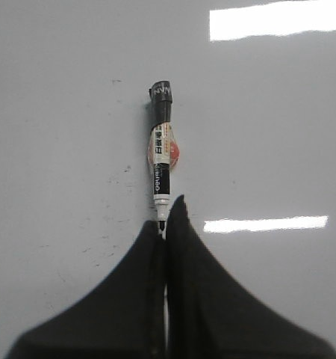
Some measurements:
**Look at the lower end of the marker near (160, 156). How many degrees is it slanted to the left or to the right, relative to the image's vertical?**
0 deg

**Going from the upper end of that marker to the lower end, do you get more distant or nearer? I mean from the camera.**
nearer

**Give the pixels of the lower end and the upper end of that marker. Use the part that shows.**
(161, 231) and (160, 81)

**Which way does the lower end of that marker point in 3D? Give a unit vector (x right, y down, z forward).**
[0.01, 0.98, -0.19]

